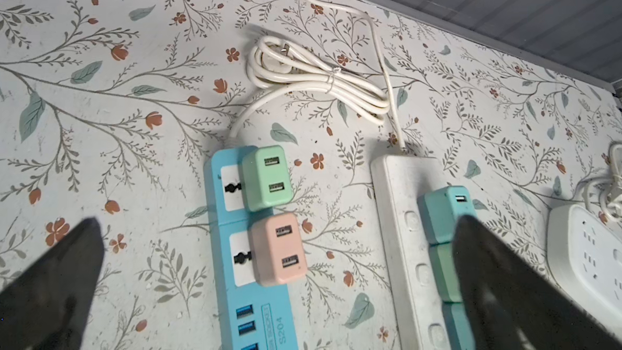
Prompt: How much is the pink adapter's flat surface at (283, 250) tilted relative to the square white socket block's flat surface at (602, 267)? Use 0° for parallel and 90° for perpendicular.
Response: 2°

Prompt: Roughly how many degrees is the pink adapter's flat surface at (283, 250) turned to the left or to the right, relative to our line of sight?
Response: 21° to the right

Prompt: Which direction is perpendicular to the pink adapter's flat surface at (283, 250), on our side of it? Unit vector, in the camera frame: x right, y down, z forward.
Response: (0.42, -0.19, -0.89)

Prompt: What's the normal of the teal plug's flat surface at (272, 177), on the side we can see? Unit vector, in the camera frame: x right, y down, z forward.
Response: (0.43, -0.14, -0.89)

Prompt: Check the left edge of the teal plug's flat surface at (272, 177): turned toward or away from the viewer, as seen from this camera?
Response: toward the viewer

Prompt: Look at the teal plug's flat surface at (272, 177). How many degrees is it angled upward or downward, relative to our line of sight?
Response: 8° upward

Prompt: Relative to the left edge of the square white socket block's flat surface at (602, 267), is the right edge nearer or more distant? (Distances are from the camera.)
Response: more distant

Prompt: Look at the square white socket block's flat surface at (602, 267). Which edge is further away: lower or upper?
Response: the upper edge

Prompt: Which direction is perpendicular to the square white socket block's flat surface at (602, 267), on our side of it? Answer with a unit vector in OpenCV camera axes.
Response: (0.42, -0.23, -0.88)

